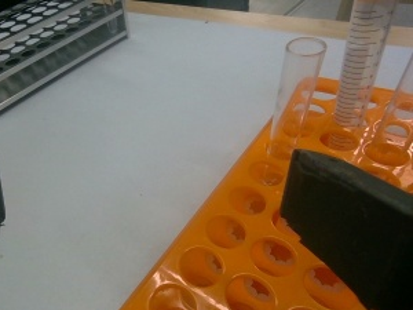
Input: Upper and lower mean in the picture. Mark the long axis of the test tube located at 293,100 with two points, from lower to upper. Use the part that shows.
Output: 277,157 and 310,37
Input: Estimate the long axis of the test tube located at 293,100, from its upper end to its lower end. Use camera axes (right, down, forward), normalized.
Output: (0.01, 0.63, 0.78)
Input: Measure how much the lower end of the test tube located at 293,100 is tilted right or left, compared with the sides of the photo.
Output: 15° left
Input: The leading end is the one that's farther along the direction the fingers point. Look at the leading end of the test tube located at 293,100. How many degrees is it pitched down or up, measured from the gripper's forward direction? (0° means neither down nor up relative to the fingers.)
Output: 56° down
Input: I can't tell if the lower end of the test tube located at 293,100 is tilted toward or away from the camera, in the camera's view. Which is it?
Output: Away
